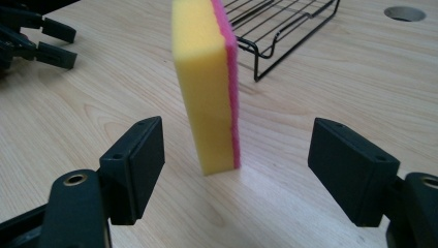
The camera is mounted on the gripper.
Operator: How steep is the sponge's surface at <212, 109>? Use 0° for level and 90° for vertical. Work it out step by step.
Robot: Normal (right, down, forward): (0.18, 0.74, -0.65)
Up: (-0.09, -0.65, -0.75)
Result: 89 degrees
